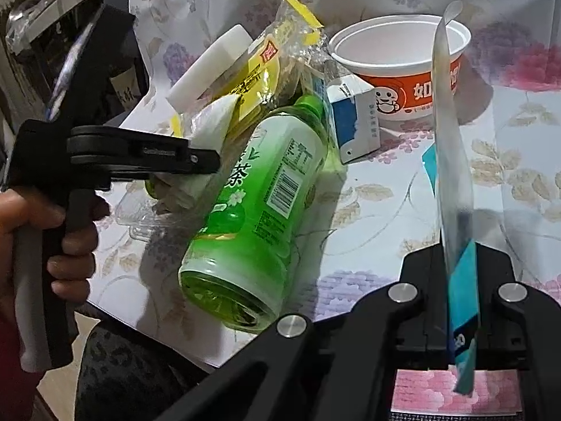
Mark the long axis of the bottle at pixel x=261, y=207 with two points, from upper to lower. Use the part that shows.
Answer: x=311, y=93 and x=225, y=325
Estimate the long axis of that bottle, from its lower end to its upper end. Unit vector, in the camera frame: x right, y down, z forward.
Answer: x=0.28, y=-0.77, z=0.58
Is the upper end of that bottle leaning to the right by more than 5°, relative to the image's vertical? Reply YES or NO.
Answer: YES
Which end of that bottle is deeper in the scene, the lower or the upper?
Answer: upper
